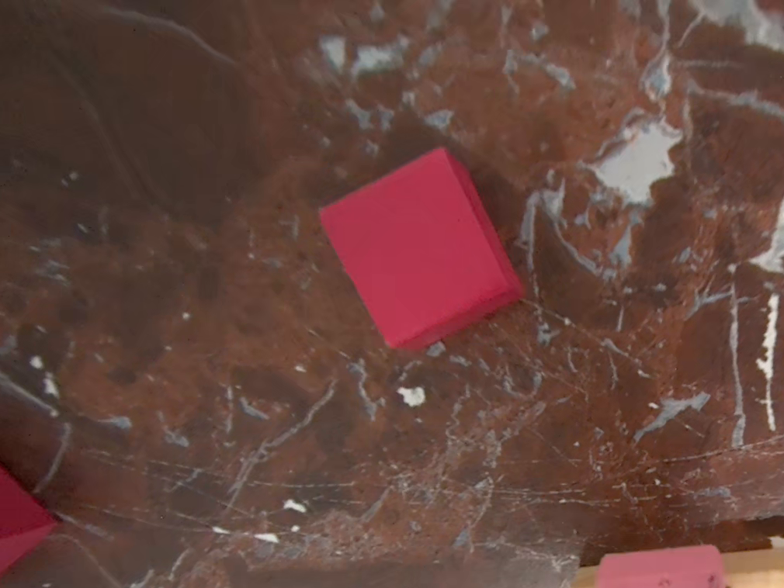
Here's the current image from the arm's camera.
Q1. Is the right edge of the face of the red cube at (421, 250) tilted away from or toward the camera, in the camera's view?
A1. toward

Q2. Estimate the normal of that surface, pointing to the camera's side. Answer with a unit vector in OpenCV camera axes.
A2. [-0.43, -0.05, -0.90]

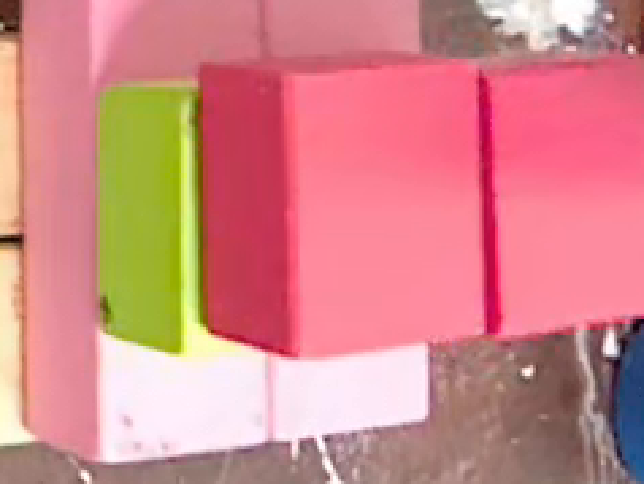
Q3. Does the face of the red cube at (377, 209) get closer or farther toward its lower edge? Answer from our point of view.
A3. farther

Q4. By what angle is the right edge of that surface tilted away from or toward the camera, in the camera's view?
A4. away by 48°

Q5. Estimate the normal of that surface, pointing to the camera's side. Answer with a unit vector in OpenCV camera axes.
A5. [0.73, 0.12, -0.68]

